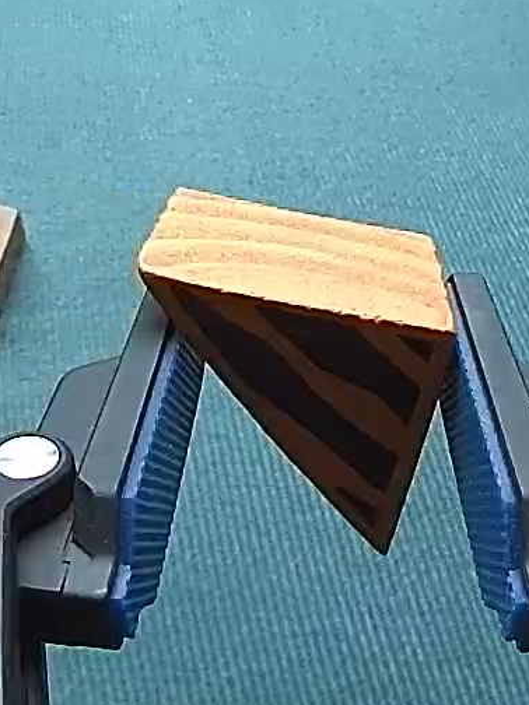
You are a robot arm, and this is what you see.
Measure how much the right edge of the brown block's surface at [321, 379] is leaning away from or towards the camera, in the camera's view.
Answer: towards by 8 degrees
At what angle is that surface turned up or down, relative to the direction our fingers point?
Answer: down by 7 degrees
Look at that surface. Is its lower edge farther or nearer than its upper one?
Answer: farther
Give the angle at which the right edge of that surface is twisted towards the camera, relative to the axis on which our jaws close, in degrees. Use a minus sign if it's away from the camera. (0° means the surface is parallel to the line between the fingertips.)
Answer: 7
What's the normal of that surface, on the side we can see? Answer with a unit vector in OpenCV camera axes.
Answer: [-0.16, 0.65, -0.74]
